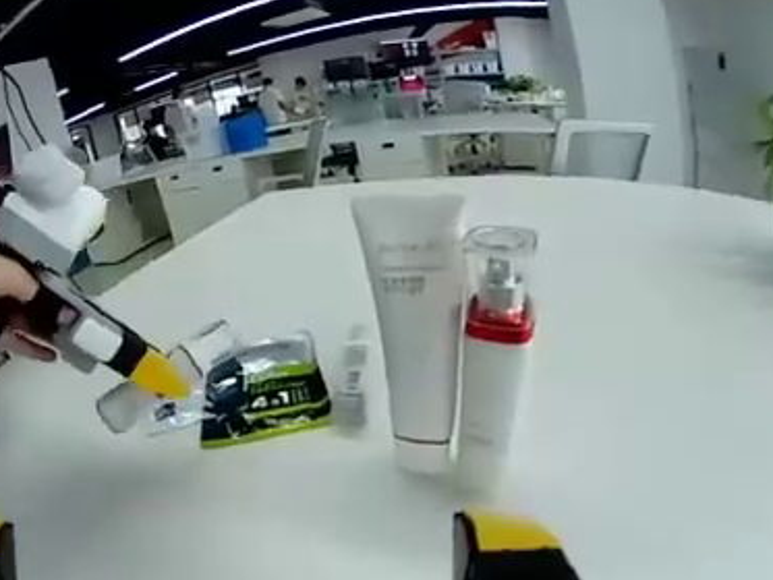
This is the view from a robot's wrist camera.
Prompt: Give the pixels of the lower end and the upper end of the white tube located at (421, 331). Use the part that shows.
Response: (422, 473) and (406, 189)

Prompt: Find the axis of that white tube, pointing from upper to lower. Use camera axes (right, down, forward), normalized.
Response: x=0.10, y=0.93, z=0.36

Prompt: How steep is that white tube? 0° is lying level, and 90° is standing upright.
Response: 86°

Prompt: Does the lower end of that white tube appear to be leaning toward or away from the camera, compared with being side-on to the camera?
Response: Away

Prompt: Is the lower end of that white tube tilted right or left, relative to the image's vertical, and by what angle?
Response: 3° right

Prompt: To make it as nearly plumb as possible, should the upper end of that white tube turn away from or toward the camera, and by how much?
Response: Turn it 4° toward the camera

